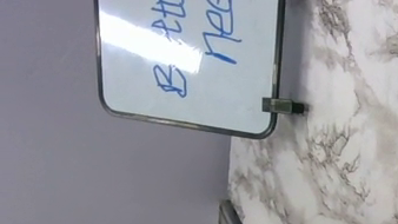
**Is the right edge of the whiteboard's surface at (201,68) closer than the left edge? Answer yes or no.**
Yes.

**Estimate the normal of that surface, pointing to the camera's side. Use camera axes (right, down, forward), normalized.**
(-0.60, -0.03, -0.80)

